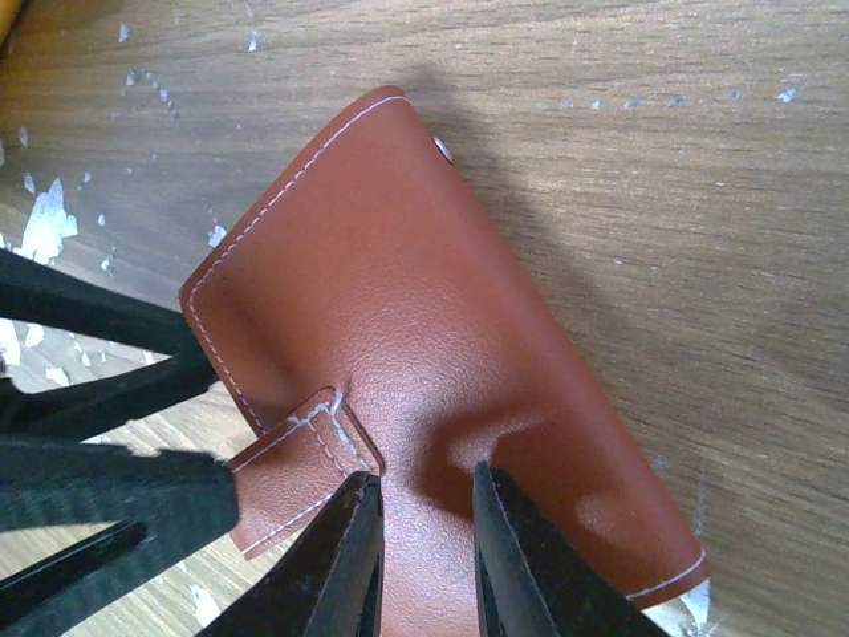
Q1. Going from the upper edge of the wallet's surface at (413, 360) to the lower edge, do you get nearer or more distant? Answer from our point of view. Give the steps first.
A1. Normal (right, down, forward): (-0.42, 0.10, -0.90)
Result: more distant

